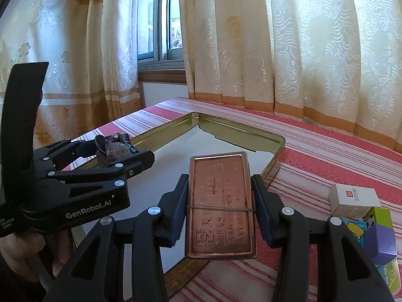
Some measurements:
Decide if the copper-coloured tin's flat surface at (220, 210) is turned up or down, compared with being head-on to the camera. Up
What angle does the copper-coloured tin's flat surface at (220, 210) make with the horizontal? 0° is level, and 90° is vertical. 21 degrees
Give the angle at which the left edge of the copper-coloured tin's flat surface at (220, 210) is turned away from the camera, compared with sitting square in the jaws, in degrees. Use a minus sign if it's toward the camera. 6
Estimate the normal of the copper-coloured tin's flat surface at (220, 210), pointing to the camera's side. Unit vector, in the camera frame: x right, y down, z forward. [-0.19, -0.60, -0.78]
